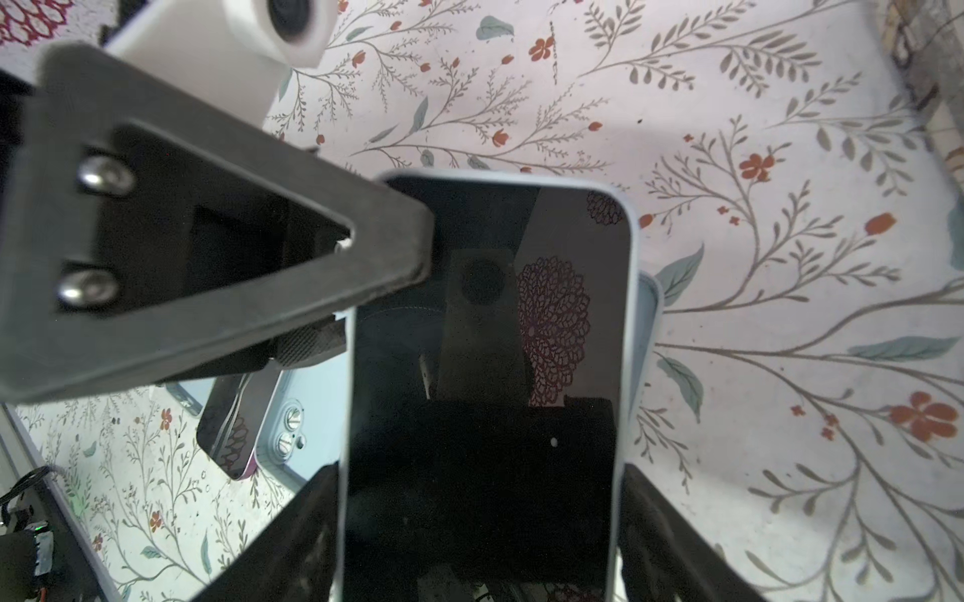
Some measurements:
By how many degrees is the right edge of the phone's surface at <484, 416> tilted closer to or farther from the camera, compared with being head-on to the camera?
2° farther from the camera

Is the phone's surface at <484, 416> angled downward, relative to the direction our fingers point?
No

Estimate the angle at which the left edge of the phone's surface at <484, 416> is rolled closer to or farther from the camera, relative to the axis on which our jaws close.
1° closer to the camera

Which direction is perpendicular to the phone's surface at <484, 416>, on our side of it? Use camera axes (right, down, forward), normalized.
(0.03, 0.00, -1.00)

